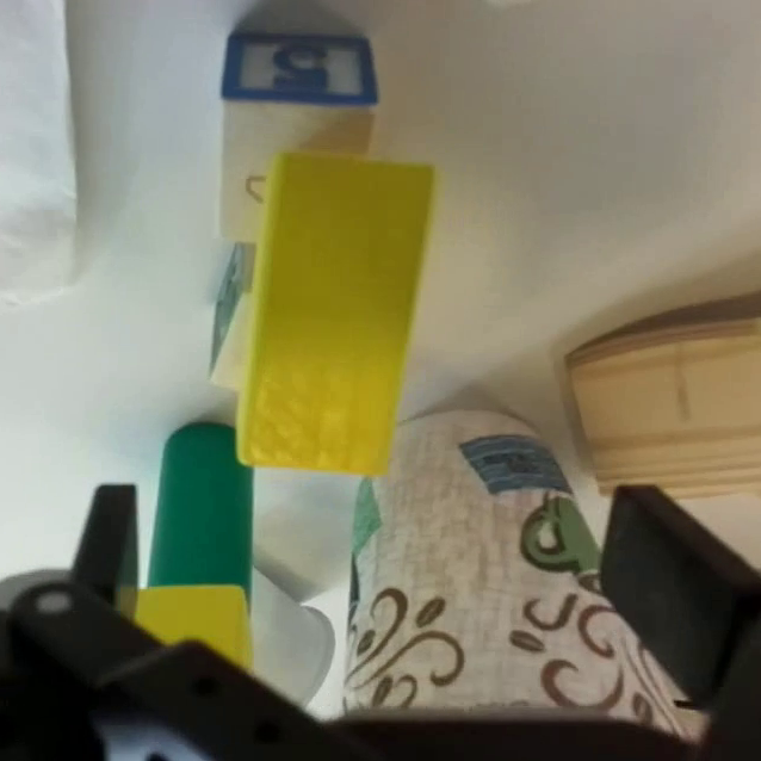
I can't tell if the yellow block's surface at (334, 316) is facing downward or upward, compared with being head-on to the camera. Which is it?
Down.
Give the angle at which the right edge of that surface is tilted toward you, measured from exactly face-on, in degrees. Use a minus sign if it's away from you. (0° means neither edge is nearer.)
-3
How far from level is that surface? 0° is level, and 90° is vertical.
22 degrees.
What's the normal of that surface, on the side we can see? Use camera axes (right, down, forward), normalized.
x=0.09, y=0.38, z=-0.92
